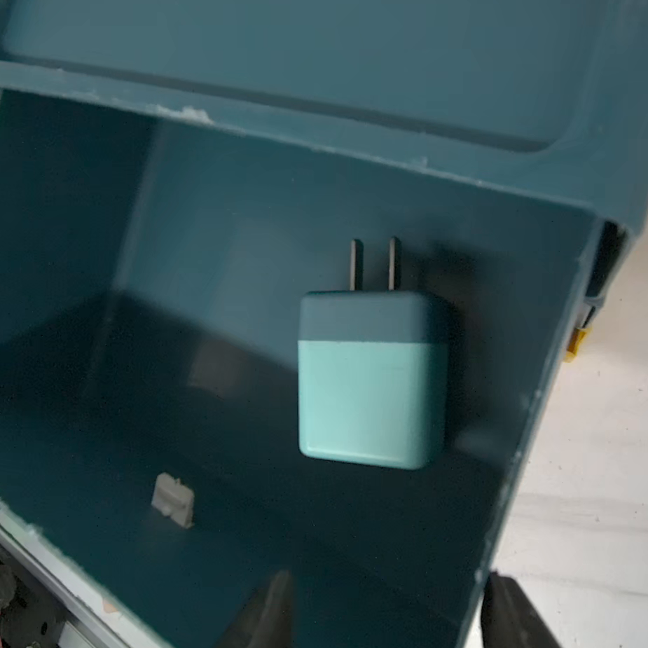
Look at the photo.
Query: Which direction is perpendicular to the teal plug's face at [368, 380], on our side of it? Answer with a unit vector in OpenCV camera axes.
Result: x=-0.42, y=-0.03, z=-0.91
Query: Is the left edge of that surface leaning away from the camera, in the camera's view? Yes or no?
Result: yes
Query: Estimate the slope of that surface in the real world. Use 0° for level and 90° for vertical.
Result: 7°
